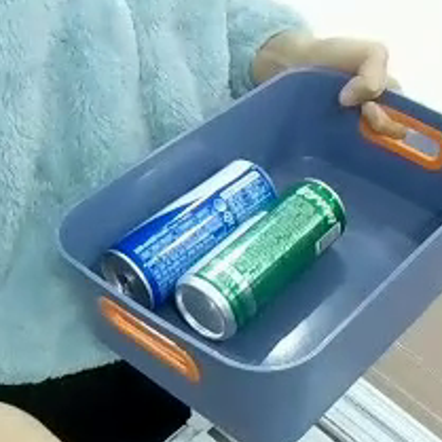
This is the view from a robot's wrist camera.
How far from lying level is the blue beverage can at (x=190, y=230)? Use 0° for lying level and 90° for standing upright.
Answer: 1°.
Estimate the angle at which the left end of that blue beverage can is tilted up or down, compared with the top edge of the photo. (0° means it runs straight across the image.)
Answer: 39° down.
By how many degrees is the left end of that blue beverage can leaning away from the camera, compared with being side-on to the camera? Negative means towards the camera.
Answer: -31
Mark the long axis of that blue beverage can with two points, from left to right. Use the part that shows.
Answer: (x=116, y=292) and (x=265, y=170)
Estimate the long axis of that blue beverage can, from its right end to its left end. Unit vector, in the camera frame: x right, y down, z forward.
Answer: (-0.65, 0.54, -0.54)
